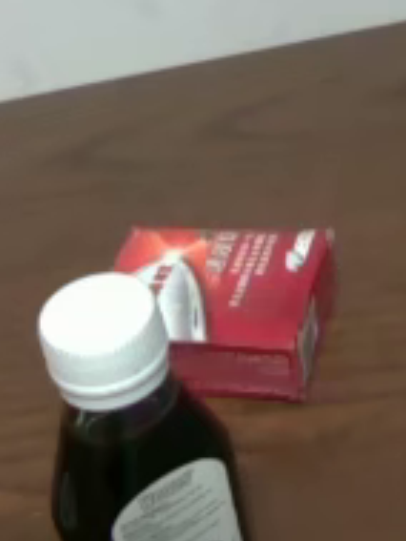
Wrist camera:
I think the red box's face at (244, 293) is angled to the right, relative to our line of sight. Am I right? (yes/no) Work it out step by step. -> Normal (right, down, forward): (-0.17, -0.70, -0.69)
Result: no
